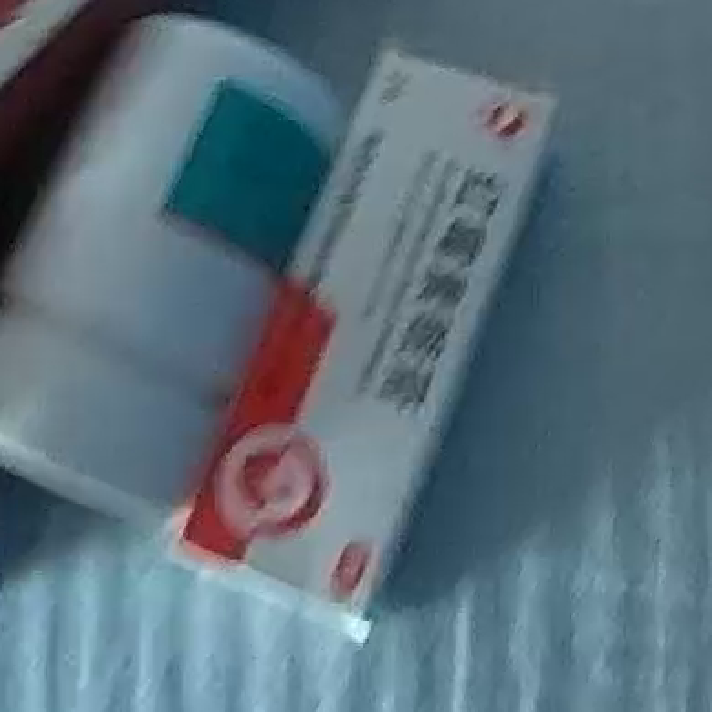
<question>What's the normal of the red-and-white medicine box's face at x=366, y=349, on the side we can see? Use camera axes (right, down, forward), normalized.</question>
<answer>(-0.08, -0.14, -0.99)</answer>
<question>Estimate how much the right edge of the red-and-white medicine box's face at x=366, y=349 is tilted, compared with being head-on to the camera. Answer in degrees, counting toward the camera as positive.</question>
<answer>4</answer>
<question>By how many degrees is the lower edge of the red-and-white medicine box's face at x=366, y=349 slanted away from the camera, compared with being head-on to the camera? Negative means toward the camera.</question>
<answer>-8</answer>
